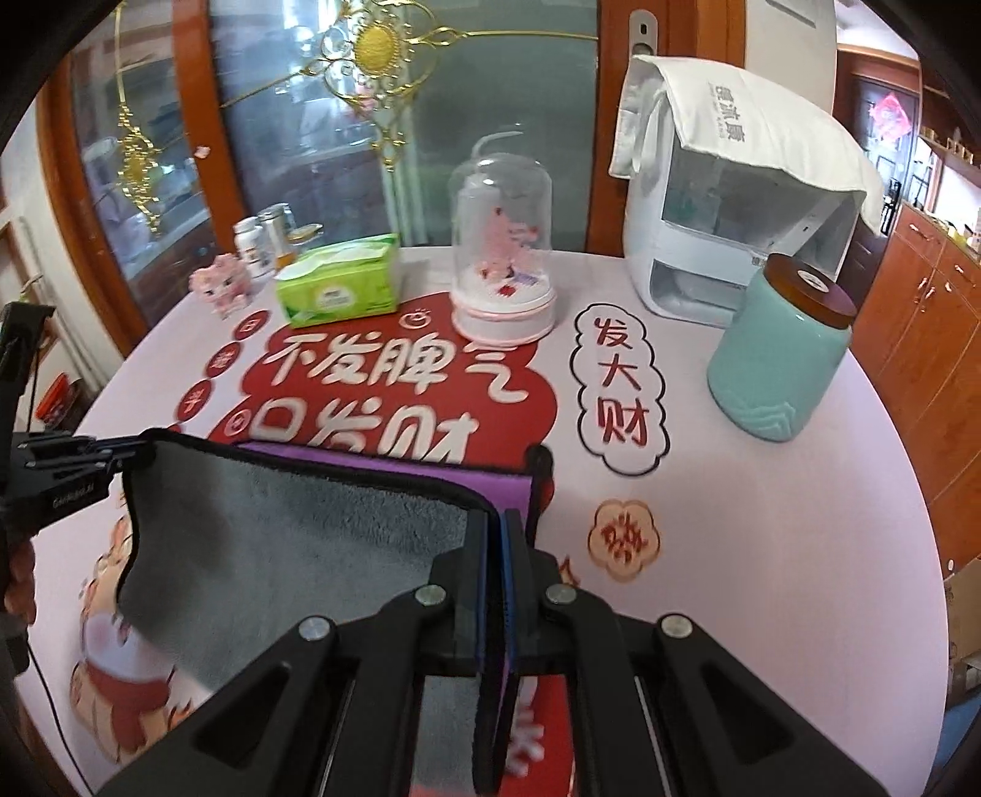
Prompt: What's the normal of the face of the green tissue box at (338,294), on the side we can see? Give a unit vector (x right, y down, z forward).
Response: x=0.07, y=0.69, z=-0.72

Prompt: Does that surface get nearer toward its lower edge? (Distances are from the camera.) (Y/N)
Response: N

